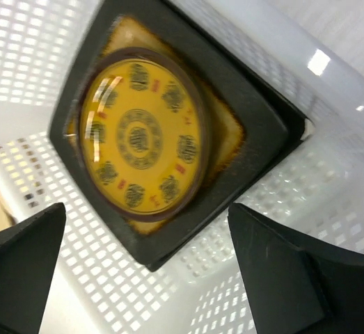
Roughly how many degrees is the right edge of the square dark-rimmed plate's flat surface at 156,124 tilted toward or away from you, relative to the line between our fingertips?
toward by 36°

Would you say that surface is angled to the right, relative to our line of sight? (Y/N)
N

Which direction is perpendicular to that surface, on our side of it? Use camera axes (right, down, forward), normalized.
(-0.49, 0.19, -0.85)

